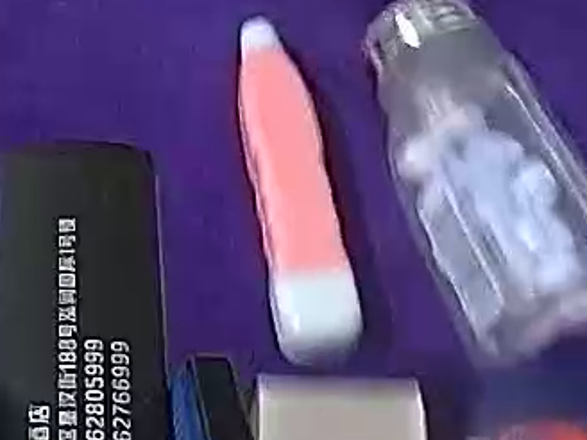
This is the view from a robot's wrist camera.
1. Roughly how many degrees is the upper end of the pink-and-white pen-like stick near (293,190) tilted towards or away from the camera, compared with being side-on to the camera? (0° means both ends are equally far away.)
away from the camera by 40 deg
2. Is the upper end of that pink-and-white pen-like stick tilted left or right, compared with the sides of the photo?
left
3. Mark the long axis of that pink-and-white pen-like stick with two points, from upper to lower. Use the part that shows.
(258,19) and (325,361)
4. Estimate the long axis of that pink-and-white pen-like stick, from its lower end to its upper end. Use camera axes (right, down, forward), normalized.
[-0.15, -0.79, 0.60]
